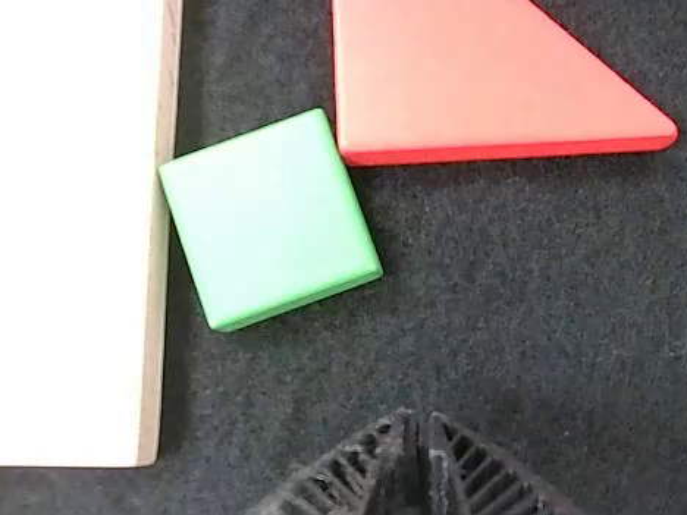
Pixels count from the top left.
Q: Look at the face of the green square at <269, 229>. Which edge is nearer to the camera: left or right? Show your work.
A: Normal (right, down, forward): x=-0.20, y=-0.24, z=-0.95
Result: right
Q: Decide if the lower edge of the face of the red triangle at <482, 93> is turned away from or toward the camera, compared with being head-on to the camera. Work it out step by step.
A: Normal (right, down, forward): x=-0.18, y=-0.27, z=-0.95
Result: toward
